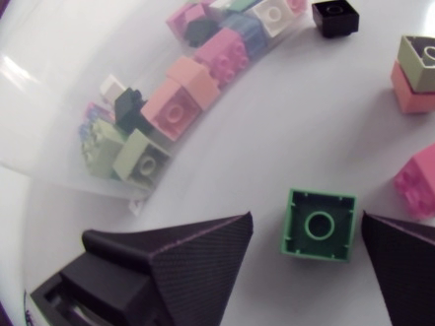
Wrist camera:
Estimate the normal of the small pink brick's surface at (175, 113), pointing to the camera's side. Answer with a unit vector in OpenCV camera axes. x=0.67, y=0.48, z=-0.57
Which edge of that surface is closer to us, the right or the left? Left.
